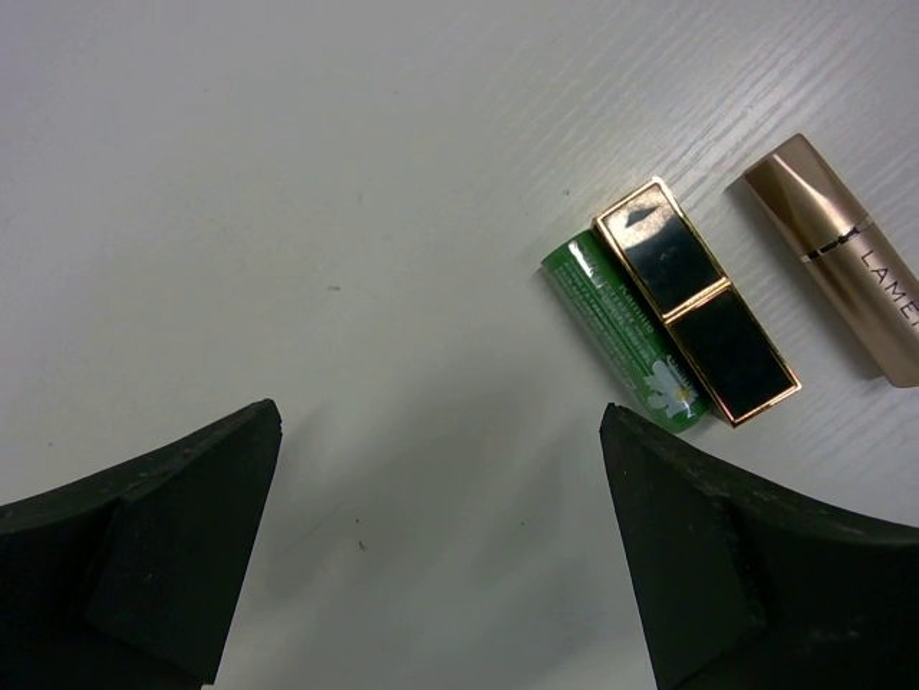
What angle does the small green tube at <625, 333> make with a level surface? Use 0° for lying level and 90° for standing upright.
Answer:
1 degree
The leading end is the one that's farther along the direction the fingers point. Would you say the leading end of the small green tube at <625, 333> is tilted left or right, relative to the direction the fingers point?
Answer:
left
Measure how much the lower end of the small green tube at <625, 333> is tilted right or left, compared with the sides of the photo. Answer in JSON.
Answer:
{"direction": "right", "degrees": 34}
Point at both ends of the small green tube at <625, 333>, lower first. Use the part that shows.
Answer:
<689, 427> and <565, 243>
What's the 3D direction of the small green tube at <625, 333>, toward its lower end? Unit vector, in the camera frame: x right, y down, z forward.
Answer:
(0.54, 0.84, -0.07)
